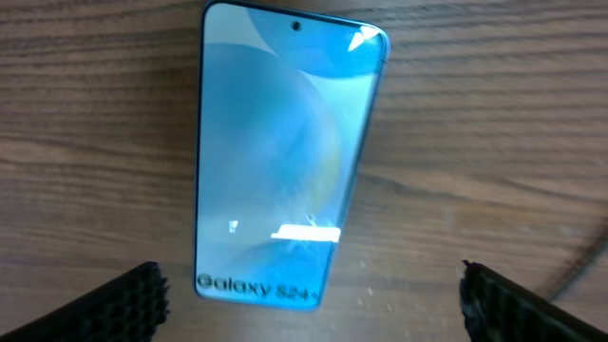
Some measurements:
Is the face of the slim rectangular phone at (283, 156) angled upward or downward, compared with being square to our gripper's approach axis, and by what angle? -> Upward by 1°
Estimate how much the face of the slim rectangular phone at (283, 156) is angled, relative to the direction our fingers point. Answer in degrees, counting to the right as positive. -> 0
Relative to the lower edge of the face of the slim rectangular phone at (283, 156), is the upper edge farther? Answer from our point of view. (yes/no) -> No
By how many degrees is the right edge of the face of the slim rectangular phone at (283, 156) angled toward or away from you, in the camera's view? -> Toward me by 4°
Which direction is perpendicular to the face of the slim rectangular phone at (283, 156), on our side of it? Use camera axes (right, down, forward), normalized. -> [0.00, 0.42, -0.91]
